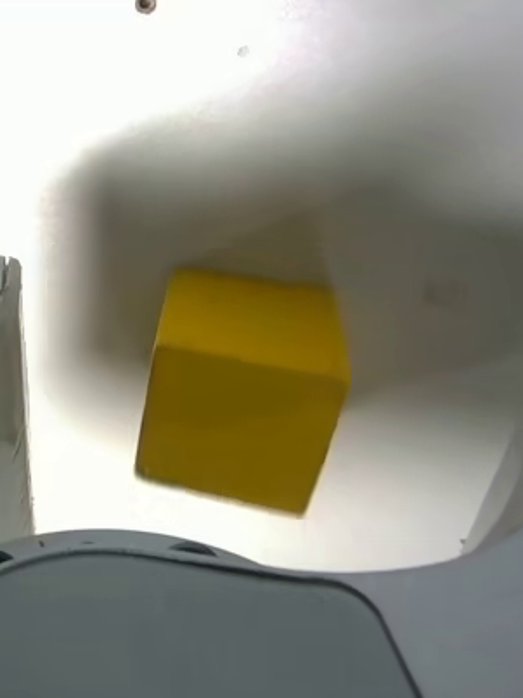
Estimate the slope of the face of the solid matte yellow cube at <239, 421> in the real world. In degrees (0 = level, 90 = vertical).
5 degrees
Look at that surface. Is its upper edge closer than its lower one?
yes
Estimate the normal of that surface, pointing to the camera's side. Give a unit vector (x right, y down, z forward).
x=0.02, y=0.47, z=-0.88
